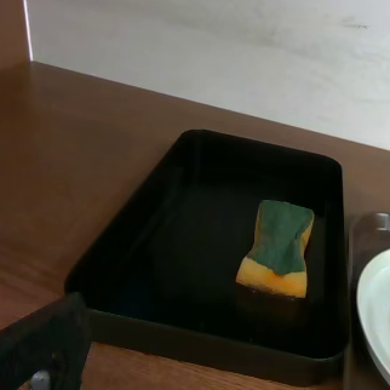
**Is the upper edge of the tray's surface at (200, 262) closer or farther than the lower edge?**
Farther

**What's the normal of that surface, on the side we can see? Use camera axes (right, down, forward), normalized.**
x=0.07, y=-0.82, z=-0.57

